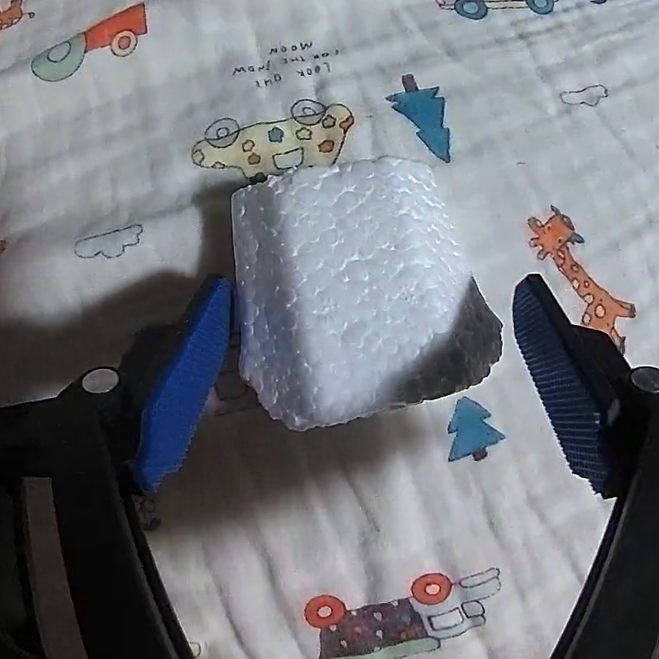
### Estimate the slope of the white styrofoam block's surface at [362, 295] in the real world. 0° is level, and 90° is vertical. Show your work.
Normal (right, down, forward): [0.03, -0.14, -0.99]
Up: [0.01, -0.11, -0.99]
Result: 2 deg

